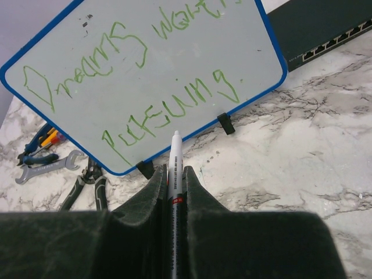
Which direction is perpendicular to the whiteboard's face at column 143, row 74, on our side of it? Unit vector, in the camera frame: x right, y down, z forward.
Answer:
x=0.06, y=0.58, z=-0.81
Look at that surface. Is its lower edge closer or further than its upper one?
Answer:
Further.
